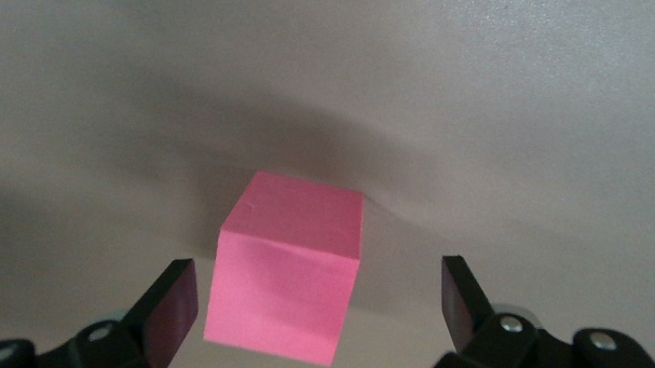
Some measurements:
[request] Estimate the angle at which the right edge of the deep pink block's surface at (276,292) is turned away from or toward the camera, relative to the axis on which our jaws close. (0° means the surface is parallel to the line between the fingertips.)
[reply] 4° toward.
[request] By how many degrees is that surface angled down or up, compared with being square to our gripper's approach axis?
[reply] 6° down.
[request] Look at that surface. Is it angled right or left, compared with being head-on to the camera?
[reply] Left.
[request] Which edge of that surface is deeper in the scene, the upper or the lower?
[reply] Lower.
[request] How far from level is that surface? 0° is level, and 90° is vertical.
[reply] 4°.
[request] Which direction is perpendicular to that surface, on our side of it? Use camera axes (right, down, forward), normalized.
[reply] x=-0.11, y=0.39, z=-0.92
